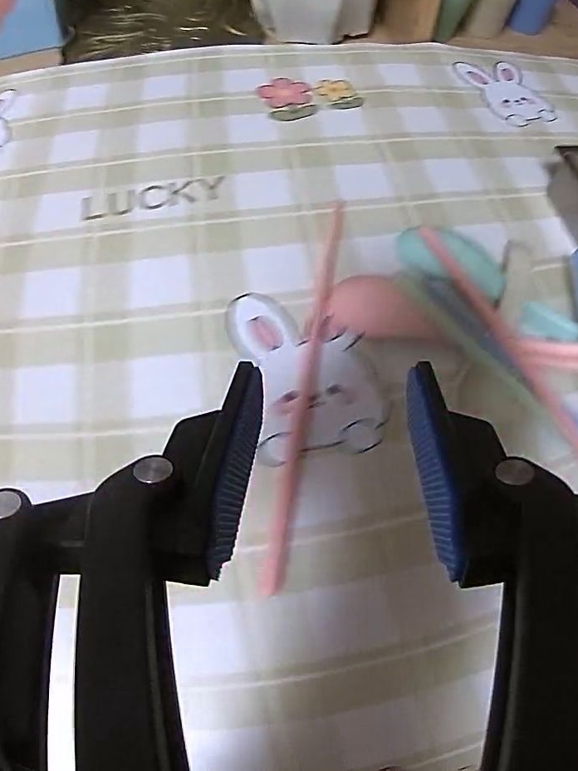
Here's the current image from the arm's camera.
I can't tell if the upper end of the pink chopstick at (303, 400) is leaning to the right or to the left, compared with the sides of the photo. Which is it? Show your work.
Ends: upper (339, 201); lower (268, 596)
Result: to the right

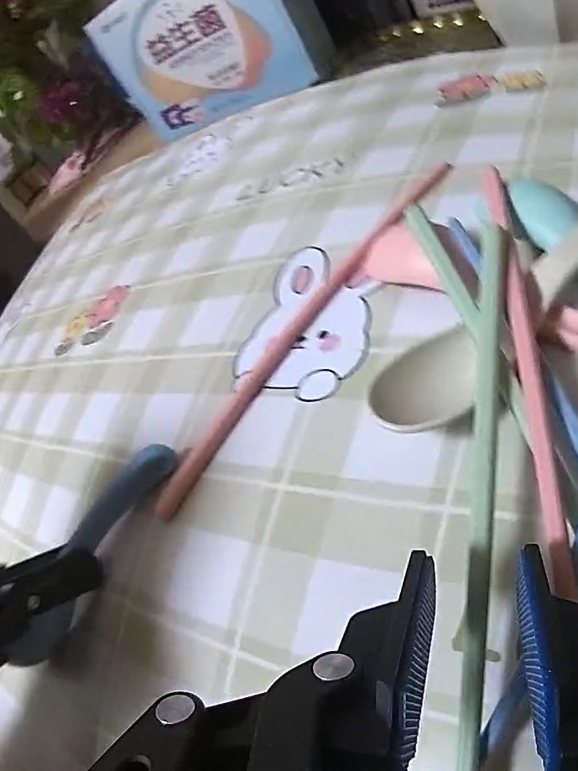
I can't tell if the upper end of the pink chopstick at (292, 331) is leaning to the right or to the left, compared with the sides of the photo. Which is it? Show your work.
Ends: upper (446, 161); lower (161, 519)
Result: to the right

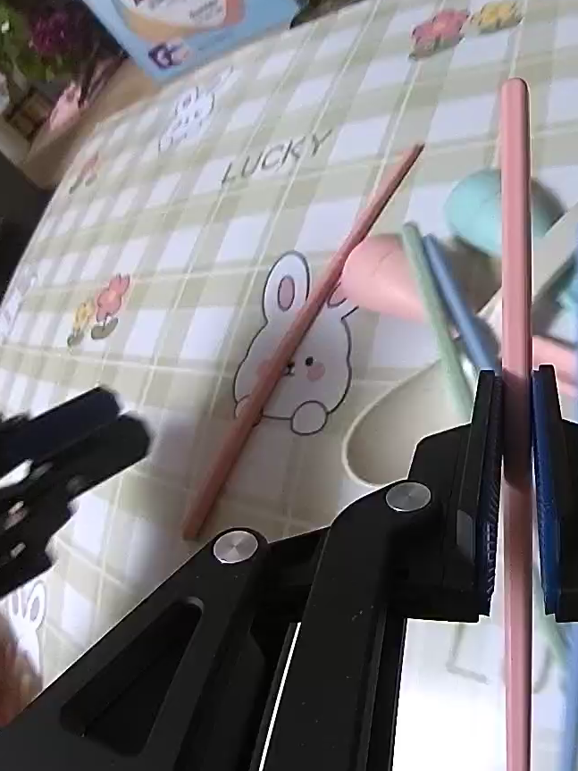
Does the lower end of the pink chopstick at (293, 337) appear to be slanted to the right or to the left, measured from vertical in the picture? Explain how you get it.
Ends: lower (186, 539); upper (418, 142)
Result: to the left

